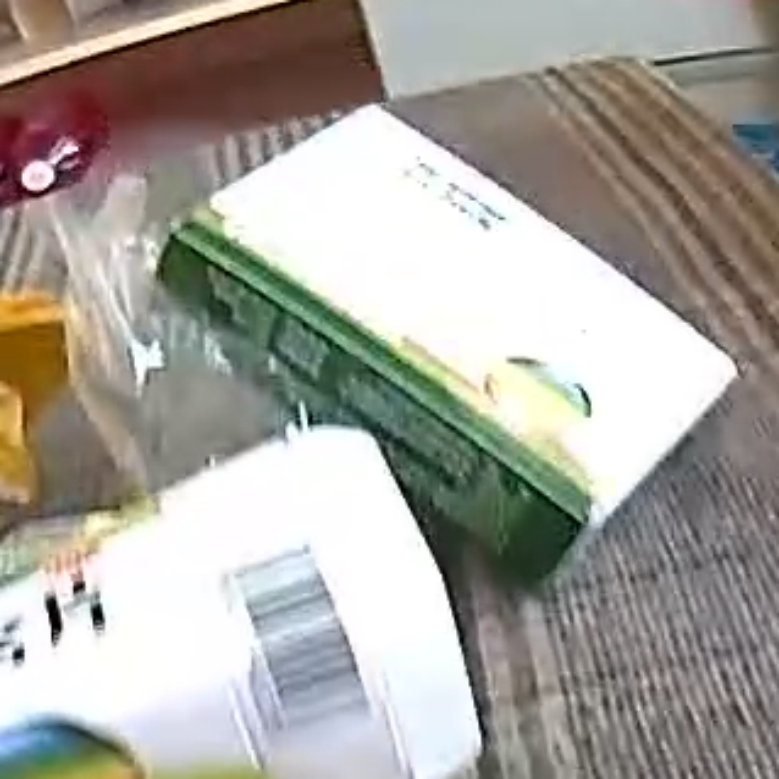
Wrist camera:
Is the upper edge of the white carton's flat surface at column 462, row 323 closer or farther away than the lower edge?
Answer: Farther away.
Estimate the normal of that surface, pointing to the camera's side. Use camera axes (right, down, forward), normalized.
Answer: [0.31, -0.65, -0.69]
